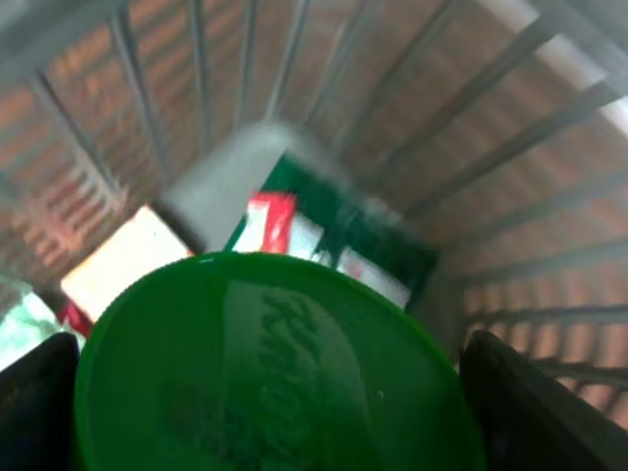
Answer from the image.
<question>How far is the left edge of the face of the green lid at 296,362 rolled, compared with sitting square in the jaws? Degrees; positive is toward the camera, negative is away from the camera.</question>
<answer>10</answer>
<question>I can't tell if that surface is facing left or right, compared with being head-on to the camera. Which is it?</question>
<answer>Right</answer>
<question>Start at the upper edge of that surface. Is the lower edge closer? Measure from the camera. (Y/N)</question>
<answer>Y</answer>
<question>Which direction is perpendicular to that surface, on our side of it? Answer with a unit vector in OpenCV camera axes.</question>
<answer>[0.25, -0.54, -0.80]</answer>
